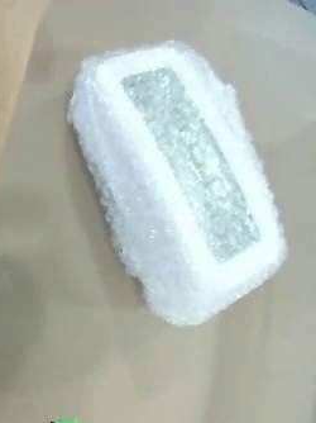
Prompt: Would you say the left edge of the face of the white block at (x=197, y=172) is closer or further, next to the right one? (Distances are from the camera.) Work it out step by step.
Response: Normal (right, down, forward): [0.45, -0.25, -0.86]
Result: Closer

